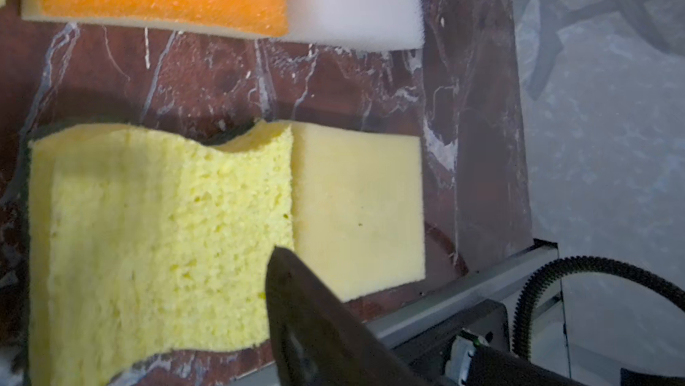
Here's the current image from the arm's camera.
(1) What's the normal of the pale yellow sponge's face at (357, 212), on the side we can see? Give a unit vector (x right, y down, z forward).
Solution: (0.88, 0.11, -0.46)
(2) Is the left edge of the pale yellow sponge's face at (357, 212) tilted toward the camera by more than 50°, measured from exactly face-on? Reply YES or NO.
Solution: YES
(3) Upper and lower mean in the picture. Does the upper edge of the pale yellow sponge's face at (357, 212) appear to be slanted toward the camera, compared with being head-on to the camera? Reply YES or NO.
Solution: YES
